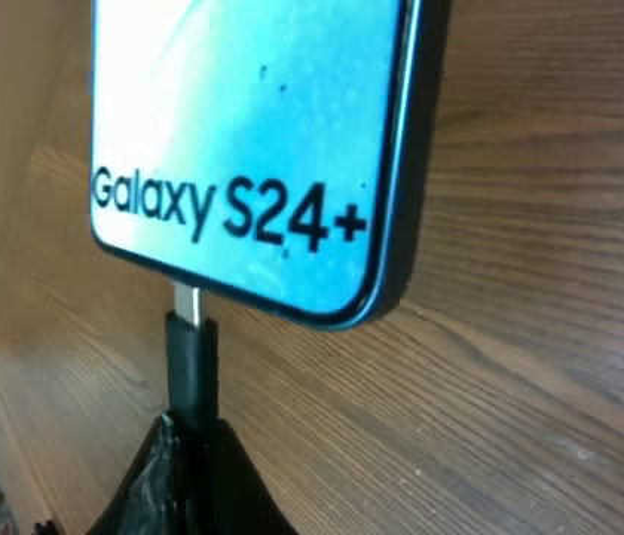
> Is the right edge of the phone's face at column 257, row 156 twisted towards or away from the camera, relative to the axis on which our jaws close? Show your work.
Normal (right, down, forward): [-0.60, 0.06, -0.80]
Line between the fingertips: [0.98, 0.01, 0.21]
Result: Towards.
